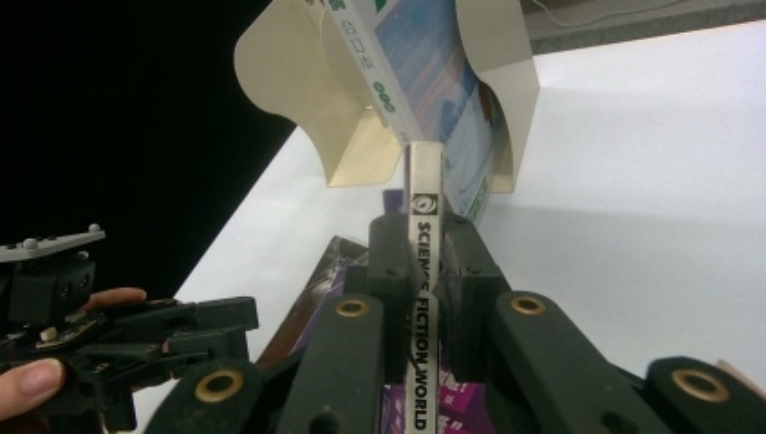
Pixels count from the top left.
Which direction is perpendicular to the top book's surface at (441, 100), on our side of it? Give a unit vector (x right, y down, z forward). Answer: [0.79, 0.17, -0.58]
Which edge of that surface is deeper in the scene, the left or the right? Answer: the right edge
